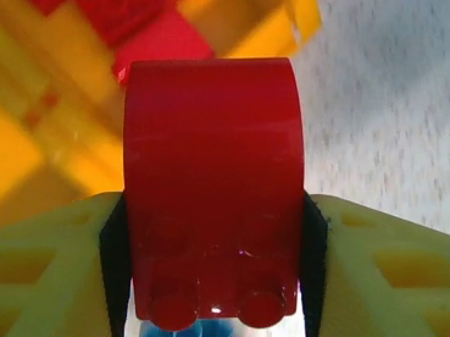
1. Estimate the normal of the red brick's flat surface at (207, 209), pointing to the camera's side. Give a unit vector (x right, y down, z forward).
(0.07, 0.41, -0.91)
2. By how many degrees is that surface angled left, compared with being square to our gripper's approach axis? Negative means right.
-4
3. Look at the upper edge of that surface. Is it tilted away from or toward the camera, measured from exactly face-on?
Toward
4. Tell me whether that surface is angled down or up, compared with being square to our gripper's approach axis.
Up
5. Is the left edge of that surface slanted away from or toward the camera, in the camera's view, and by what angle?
3 degrees toward
